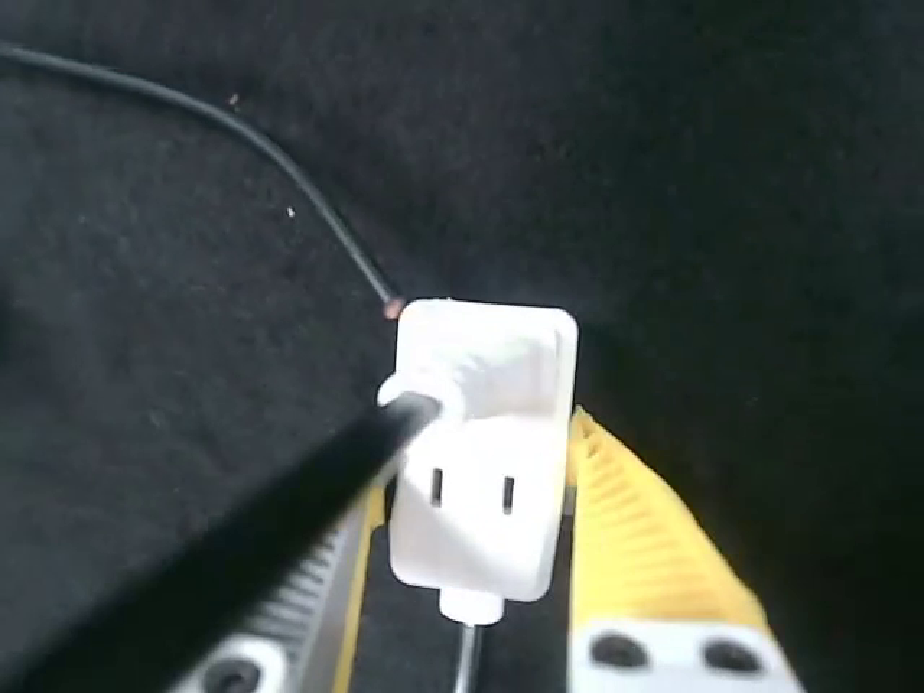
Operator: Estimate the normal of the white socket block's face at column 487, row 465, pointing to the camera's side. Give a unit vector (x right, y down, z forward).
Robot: [-0.08, 0.04, -1.00]
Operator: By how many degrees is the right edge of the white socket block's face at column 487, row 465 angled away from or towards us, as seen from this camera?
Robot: Towards by 2°
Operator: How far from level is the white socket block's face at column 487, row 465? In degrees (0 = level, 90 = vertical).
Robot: 2°
